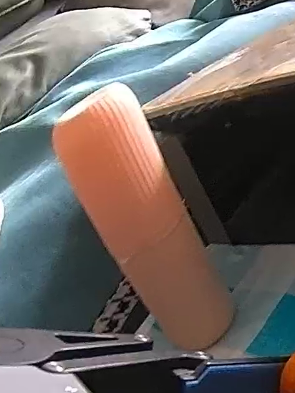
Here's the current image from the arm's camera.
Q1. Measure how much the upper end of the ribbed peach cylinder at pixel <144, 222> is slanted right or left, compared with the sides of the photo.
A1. 26 deg left

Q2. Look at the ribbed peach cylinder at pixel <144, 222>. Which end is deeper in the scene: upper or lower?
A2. Lower

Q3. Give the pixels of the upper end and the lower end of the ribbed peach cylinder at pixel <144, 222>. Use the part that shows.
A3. <91, 94> and <211, 345>

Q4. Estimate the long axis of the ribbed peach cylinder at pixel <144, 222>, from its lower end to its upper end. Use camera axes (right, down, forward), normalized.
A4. [-0.44, -0.84, -0.33]

